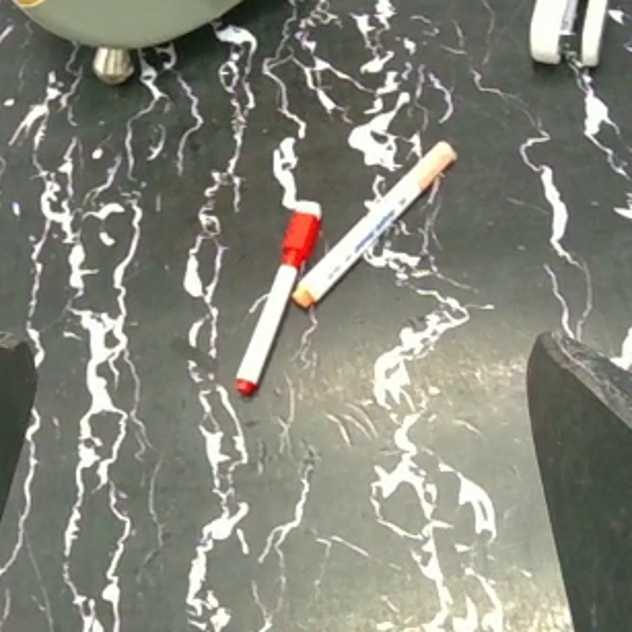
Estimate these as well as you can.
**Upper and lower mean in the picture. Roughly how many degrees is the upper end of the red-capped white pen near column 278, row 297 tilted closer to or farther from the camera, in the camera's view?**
farther by 23 deg

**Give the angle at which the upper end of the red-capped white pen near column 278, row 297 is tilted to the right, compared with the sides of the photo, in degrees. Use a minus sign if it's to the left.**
21

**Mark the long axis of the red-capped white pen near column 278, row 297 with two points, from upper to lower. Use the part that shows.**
column 313, row 203 and column 242, row 393

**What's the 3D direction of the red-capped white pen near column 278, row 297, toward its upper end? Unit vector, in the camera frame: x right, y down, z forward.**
[0.31, -0.87, 0.38]

